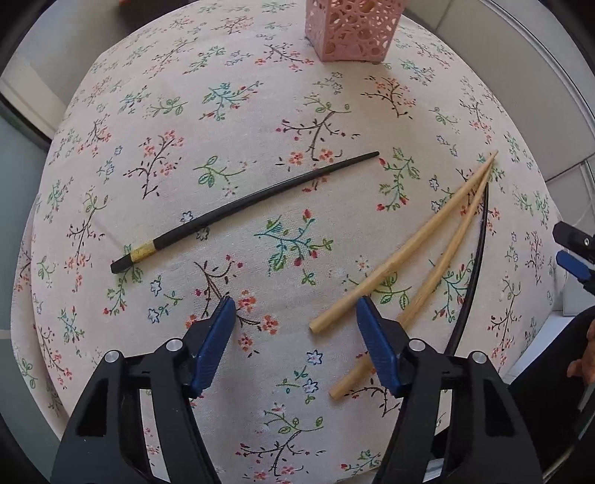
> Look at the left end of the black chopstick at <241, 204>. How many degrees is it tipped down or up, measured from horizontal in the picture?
Down by 24°.
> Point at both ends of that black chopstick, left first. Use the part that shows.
<111, 270> and <379, 152>
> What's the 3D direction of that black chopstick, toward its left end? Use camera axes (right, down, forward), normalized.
(-0.91, 0.40, -0.13)
